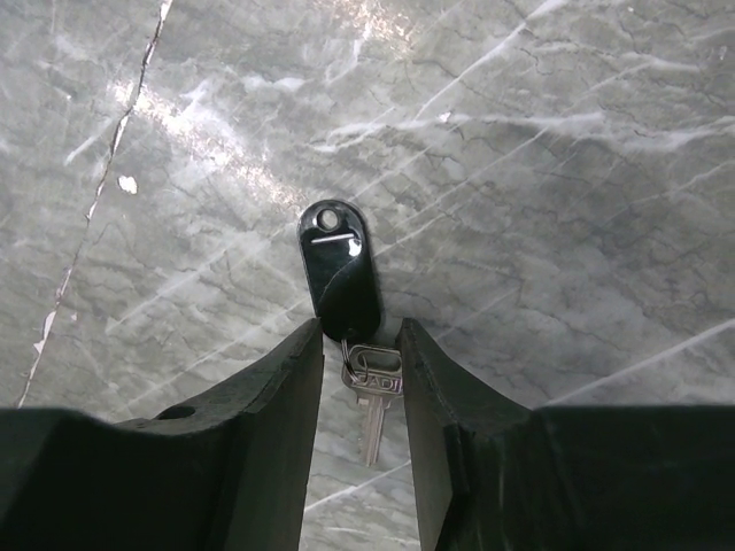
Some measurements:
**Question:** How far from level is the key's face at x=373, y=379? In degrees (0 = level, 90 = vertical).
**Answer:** 5 degrees.

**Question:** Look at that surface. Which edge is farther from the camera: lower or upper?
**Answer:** Lower.

